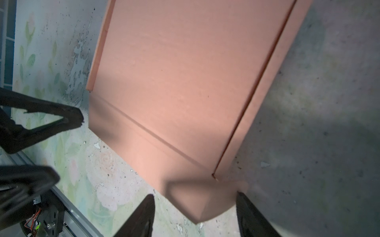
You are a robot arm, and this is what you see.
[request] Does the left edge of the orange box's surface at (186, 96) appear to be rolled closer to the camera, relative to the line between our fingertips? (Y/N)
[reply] N
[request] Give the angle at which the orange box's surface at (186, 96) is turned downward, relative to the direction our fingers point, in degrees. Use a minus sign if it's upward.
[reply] -25
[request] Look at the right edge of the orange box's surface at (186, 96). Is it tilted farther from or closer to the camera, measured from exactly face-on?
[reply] Closer.
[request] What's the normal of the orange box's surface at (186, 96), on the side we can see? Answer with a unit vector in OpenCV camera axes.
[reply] x=-0.46, y=-0.01, z=-0.89
